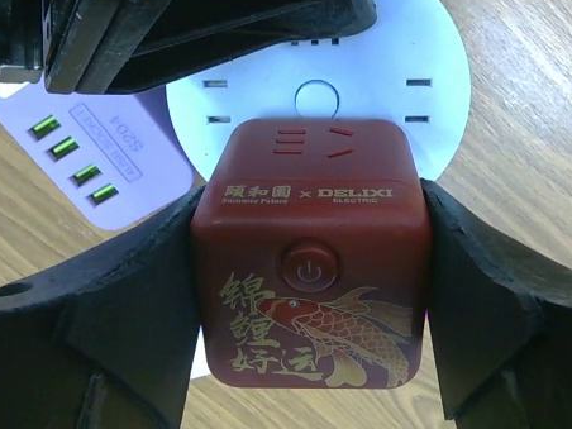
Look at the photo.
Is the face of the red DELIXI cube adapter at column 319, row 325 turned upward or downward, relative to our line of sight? Down
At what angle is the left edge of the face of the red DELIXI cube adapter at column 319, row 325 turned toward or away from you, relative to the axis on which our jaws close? 1° away
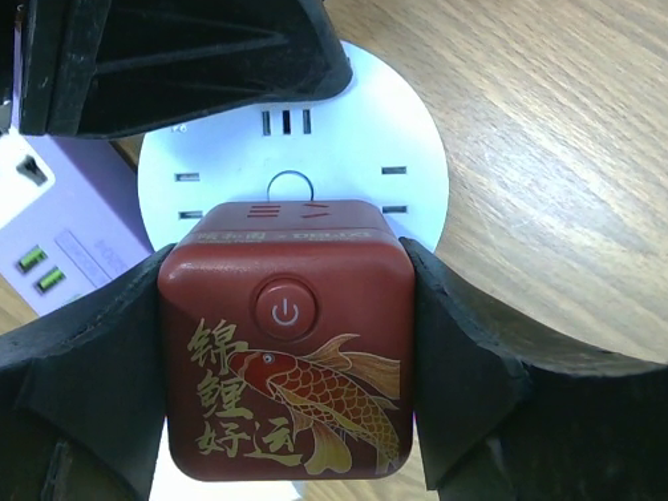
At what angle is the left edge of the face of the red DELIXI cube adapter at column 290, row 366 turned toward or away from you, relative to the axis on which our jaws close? 0°
